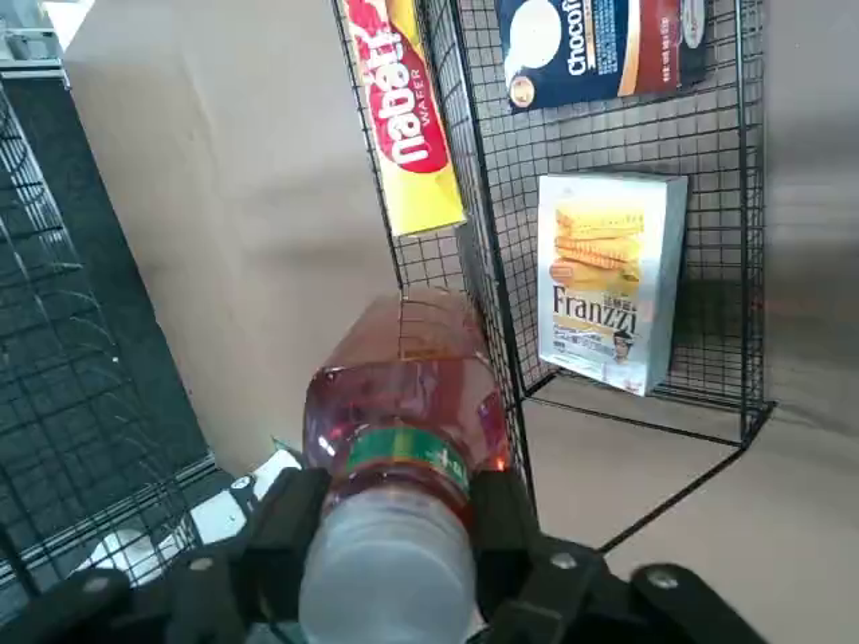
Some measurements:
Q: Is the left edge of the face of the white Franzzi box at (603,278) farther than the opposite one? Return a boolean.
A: true
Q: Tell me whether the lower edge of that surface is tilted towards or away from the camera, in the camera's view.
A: away
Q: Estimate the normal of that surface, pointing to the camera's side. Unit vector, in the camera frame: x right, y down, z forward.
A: x=-0.72, y=0.32, z=-0.62
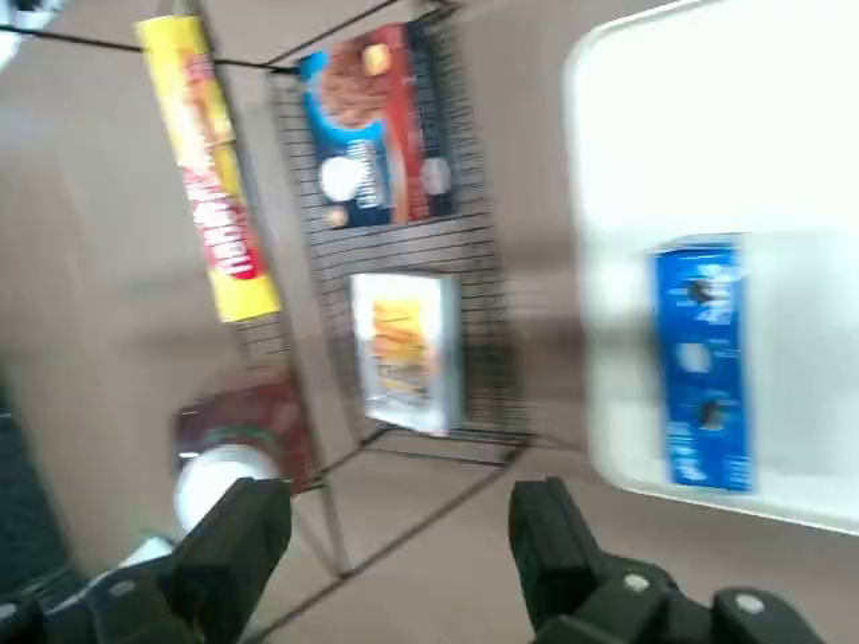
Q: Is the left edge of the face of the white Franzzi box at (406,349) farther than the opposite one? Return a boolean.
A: true
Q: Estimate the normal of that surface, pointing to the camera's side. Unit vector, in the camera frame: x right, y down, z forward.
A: x=-0.57, y=0.25, z=-0.78
